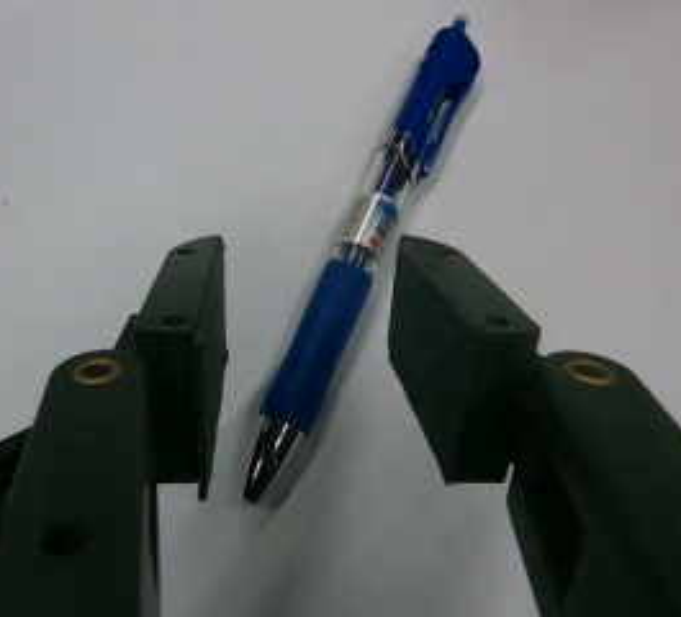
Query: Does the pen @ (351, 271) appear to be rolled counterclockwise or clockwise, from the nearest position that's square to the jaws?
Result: CW
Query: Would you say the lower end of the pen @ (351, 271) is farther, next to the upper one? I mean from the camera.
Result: No
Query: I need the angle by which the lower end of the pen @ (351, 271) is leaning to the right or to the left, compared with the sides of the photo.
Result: 25° left
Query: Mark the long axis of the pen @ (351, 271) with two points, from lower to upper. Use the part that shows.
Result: (245, 498) and (469, 19)
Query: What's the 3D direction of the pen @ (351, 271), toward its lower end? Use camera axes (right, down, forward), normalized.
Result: [-0.38, 0.82, -0.43]
